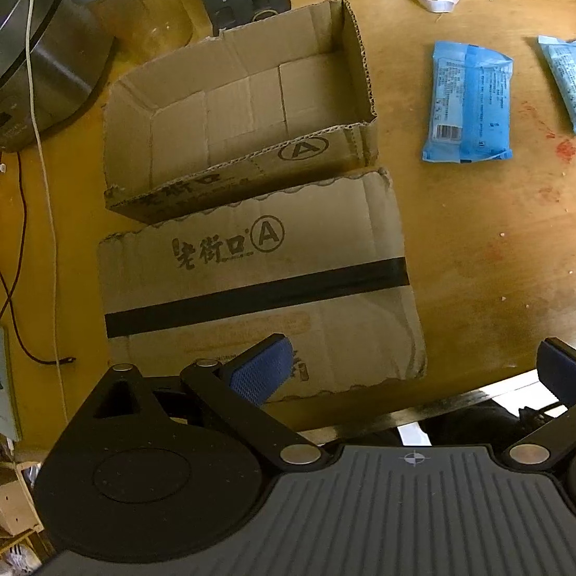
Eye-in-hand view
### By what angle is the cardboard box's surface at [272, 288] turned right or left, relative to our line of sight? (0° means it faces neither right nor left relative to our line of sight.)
17° left

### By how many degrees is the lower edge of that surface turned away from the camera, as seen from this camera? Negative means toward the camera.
-1

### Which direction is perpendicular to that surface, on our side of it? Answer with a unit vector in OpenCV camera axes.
(-0.25, -0.03, -0.97)

